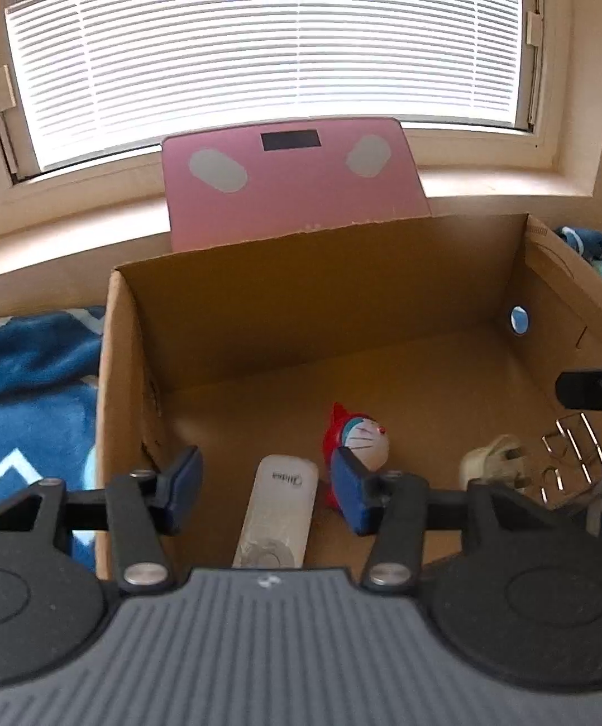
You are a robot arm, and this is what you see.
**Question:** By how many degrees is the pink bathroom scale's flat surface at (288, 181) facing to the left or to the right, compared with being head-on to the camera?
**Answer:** 9° to the right

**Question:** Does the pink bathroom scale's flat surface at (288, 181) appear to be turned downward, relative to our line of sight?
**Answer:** no

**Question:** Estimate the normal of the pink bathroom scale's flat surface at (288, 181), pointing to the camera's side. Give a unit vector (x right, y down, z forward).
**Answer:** (0.16, -0.08, -0.98)

